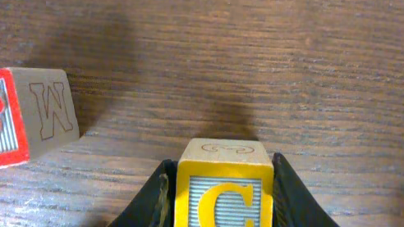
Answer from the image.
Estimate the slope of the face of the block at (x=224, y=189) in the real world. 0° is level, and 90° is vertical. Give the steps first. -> Normal (right, down, forward): [-0.06, 0.14, -0.99]
Up: [-0.07, 0.12, -0.99]
Result: 1°
